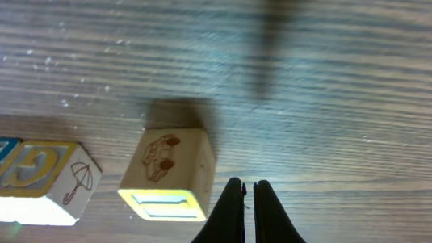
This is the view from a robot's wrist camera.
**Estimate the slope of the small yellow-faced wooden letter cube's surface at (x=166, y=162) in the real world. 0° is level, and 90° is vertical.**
86 deg

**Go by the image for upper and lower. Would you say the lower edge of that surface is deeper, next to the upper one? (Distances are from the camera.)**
no

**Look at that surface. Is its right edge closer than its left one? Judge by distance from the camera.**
yes

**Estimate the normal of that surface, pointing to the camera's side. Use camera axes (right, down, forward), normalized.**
[-0.18, -0.61, -0.77]

